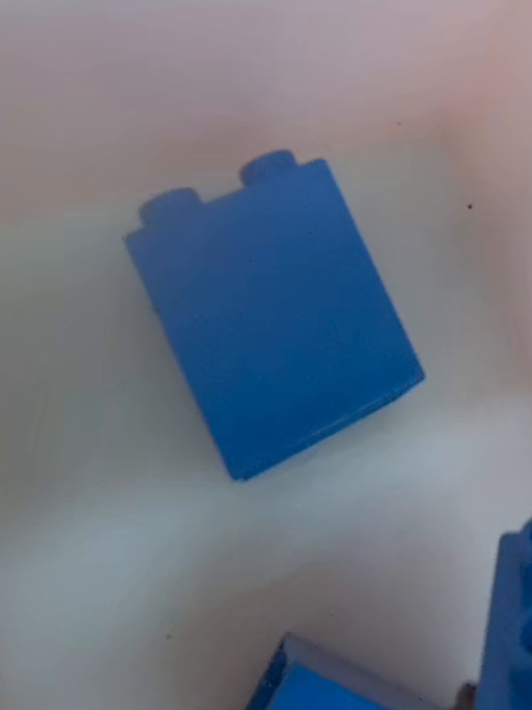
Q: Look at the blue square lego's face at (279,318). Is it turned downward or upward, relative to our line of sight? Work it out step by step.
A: Normal (right, down, forward): [-0.03, -0.13, -0.99]
Result: up
